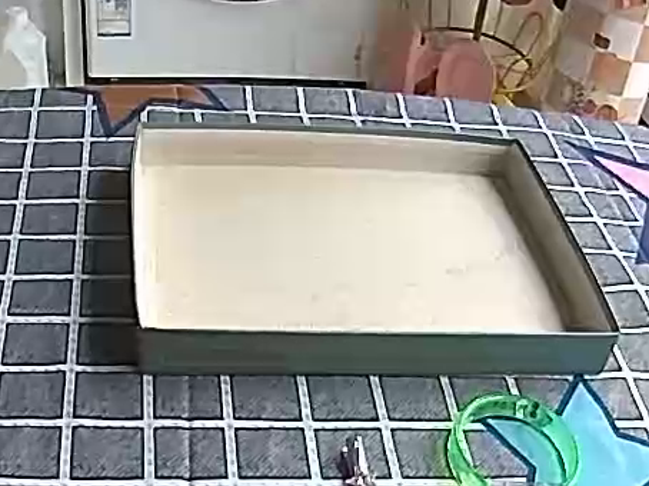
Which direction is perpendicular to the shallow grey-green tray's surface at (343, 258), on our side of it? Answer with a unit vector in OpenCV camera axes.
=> x=0.14, y=-0.77, z=-0.62
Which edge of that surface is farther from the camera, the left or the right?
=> right
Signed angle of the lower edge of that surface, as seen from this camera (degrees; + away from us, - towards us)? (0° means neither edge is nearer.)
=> -51
